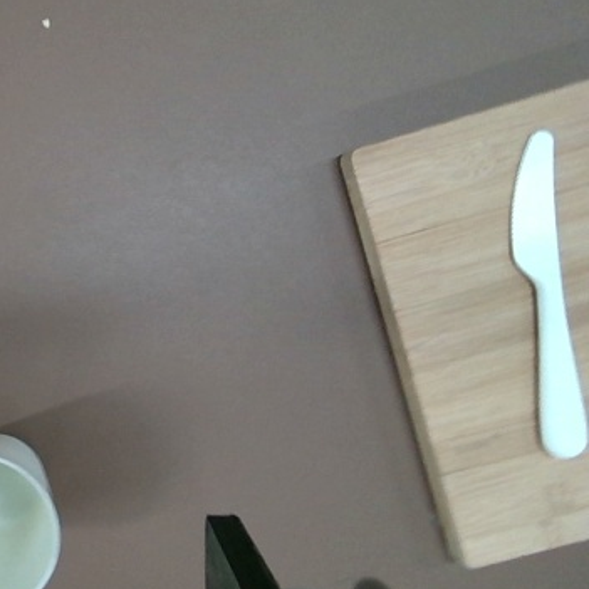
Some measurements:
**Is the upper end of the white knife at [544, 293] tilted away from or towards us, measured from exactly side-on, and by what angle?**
5 deg towards

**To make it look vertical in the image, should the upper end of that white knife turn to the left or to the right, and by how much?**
turn it 7 deg right

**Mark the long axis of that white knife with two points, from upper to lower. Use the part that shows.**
[525, 132] and [564, 458]

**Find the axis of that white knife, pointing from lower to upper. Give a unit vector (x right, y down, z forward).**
[-0.11, -0.99, -0.05]

